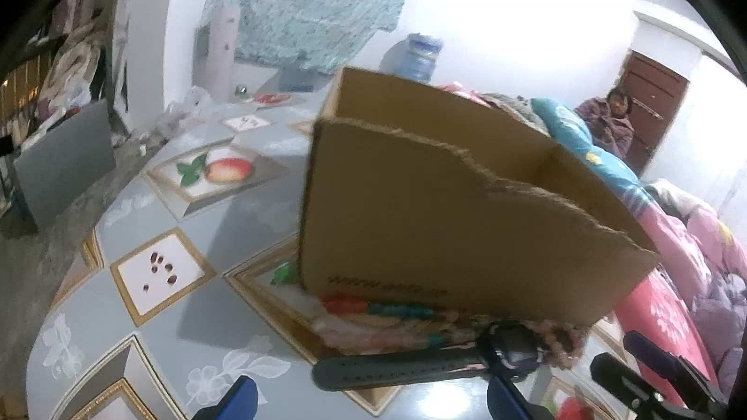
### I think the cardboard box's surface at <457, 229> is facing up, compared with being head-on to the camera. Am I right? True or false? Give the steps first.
Normal (right, down, forward): [0.03, 0.59, -0.81]
Result: False

